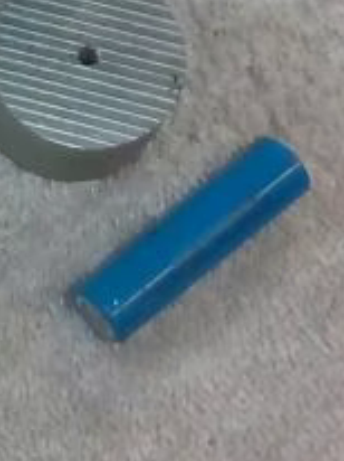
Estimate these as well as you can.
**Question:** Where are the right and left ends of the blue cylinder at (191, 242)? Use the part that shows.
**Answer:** (298, 156) and (89, 324)

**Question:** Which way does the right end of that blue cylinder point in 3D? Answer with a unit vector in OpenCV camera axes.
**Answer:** [0.72, -0.61, 0.33]

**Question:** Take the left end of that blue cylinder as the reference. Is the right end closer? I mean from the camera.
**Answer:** no

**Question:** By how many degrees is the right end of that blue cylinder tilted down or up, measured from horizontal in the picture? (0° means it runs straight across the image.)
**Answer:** 39 deg up

